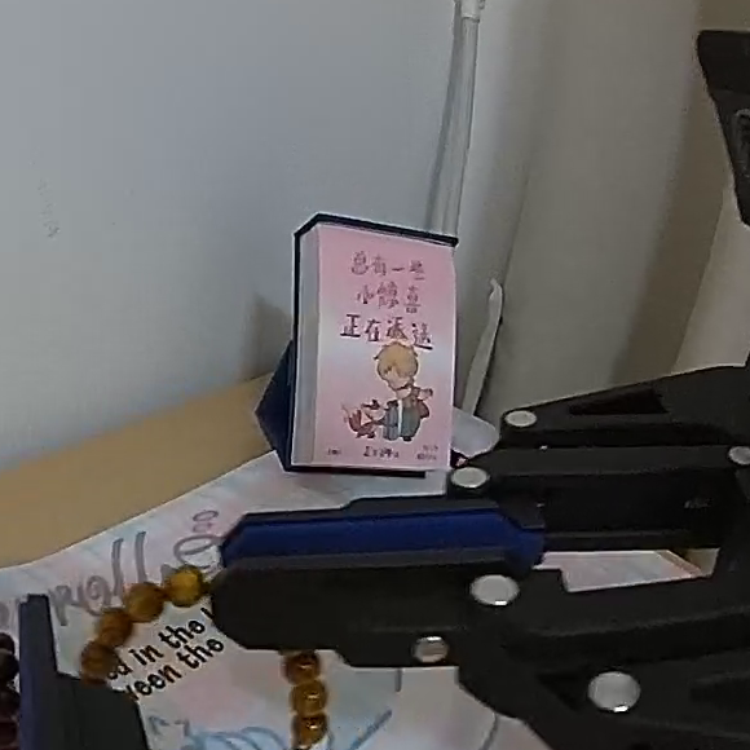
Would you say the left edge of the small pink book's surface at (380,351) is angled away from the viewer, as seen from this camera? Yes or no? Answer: No
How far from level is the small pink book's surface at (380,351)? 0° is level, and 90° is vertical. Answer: 63 degrees
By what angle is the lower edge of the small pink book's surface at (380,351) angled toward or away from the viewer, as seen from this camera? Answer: Toward by 3 degrees
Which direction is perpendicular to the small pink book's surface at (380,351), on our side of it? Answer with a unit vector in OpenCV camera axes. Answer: x=0.45, y=-0.02, z=-0.89
